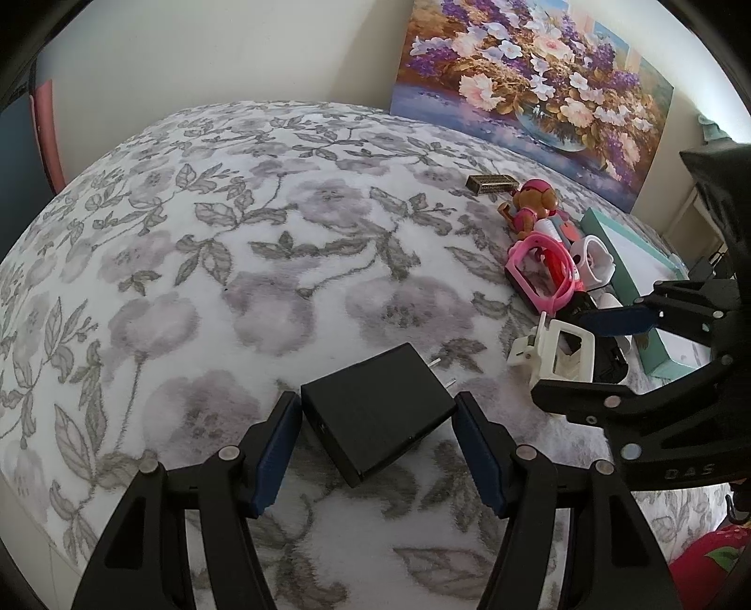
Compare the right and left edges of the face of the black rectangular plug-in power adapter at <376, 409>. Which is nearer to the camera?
The left edge

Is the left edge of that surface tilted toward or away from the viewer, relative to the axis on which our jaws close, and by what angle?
Toward the viewer by 8°

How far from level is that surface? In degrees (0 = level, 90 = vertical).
6°

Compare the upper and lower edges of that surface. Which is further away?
The upper edge

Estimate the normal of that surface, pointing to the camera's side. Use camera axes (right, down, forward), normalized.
[0.15, -0.69, -0.71]

